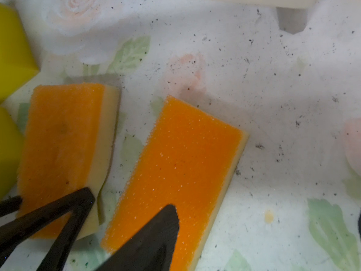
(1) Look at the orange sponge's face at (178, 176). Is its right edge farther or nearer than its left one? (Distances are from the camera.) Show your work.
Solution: Normal (right, down, forward): (-0.52, 0.01, -0.85)
Result: nearer
